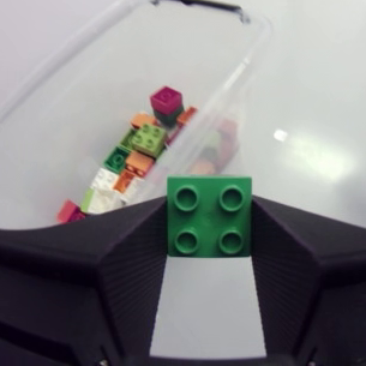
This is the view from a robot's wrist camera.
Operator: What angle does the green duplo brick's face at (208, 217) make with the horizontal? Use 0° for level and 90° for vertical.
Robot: 23 degrees
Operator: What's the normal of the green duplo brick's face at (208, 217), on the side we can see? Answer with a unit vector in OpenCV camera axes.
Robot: (-0.10, -0.03, -1.00)
